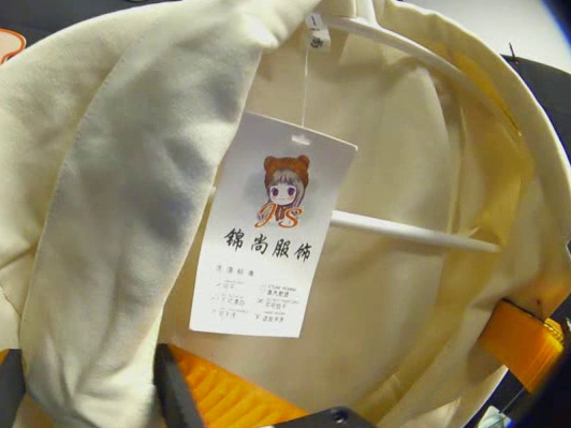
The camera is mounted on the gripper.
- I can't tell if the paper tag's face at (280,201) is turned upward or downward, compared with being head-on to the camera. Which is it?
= downward
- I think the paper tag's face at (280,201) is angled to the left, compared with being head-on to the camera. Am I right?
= no
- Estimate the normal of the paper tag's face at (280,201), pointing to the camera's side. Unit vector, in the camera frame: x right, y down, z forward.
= x=0.47, y=0.19, z=-0.86
